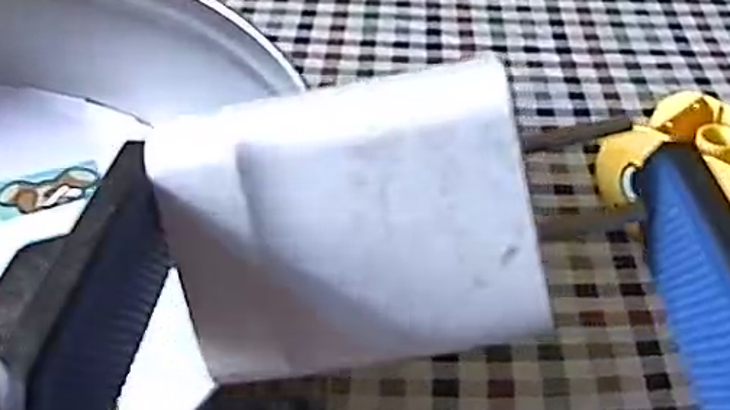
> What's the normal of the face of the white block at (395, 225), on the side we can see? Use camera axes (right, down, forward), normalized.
x=-0.09, y=0.06, z=-0.99
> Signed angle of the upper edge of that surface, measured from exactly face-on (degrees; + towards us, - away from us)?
5
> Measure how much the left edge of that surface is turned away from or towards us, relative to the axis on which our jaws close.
Away by 4°
